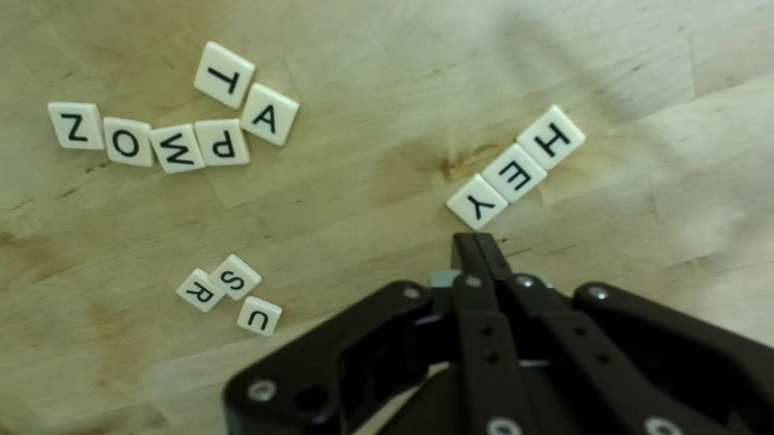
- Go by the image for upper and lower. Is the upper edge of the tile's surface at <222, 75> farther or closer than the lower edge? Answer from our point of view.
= closer
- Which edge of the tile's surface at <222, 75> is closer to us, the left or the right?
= the right edge
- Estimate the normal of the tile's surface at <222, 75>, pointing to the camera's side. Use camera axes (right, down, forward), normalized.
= (-0.10, 0.45, -0.89)
